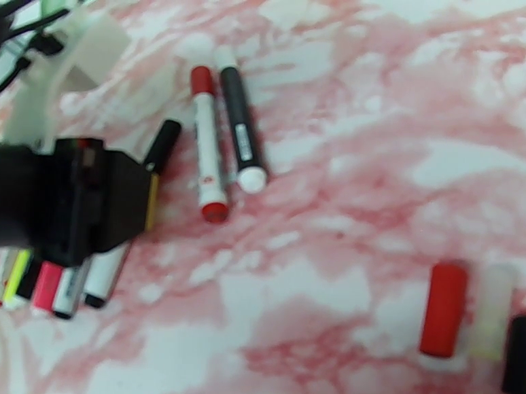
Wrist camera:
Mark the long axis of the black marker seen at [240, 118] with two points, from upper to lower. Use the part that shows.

[223, 46] and [256, 192]

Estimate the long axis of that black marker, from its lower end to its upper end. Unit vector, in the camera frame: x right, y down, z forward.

x=-0.17, y=-0.77, z=0.62

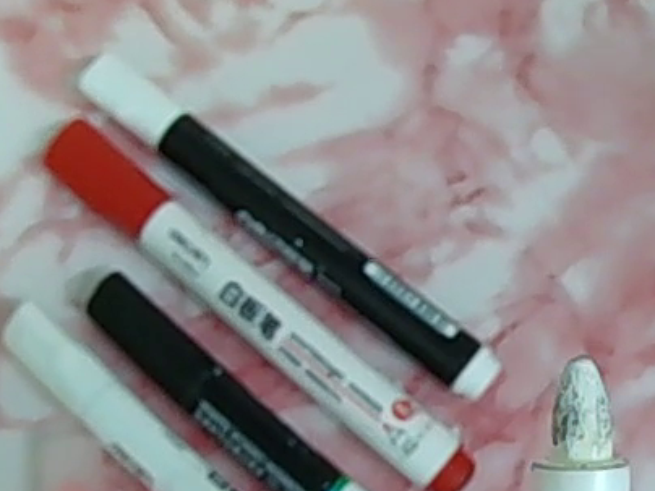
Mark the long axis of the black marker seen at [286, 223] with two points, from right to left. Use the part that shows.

[490, 385] and [89, 62]

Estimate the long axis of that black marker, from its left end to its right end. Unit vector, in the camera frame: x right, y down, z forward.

x=0.77, y=0.61, z=-0.18

